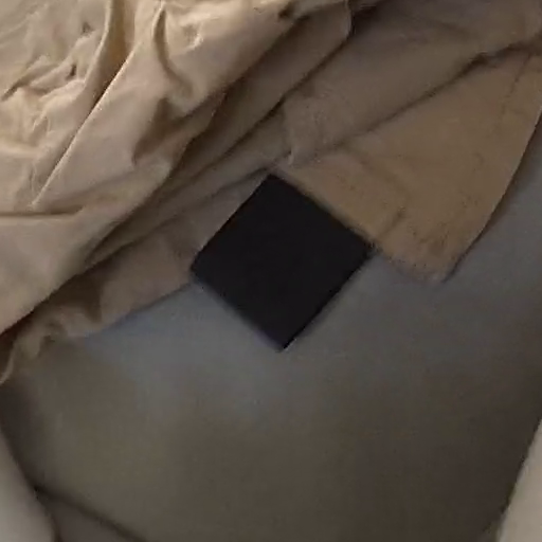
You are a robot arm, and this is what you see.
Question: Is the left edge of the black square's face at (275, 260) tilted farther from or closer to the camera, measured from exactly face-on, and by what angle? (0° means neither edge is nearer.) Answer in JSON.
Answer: {"direction": "farther", "degrees": 5}

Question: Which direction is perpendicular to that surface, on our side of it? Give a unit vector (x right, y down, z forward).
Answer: x=-0.10, y=-0.01, z=-1.00

